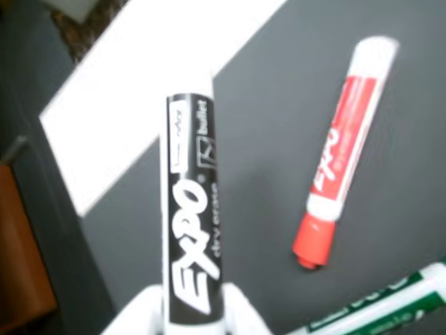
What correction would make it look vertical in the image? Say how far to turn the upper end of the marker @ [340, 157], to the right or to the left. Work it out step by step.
Ends: upper [377, 36]; lower [306, 267]
Result: Turn it to the left by 17°
